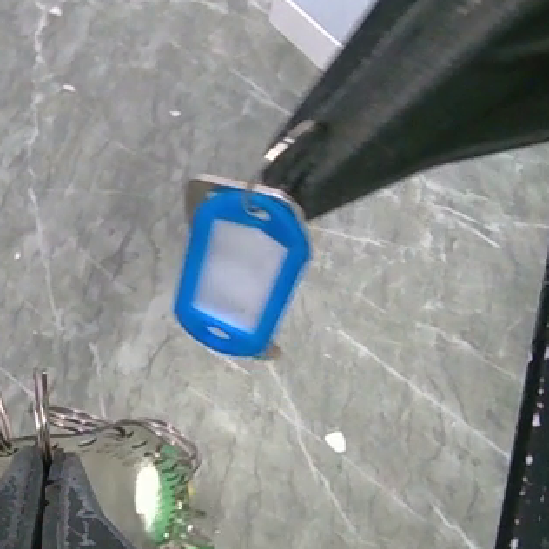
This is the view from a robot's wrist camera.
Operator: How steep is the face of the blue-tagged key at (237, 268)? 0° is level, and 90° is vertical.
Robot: 69°
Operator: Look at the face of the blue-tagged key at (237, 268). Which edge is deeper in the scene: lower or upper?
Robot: lower
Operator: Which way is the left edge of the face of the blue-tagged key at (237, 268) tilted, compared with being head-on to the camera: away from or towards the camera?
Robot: away
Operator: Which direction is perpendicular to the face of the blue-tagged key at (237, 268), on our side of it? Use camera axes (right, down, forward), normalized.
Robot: (-0.22, 0.47, -0.86)
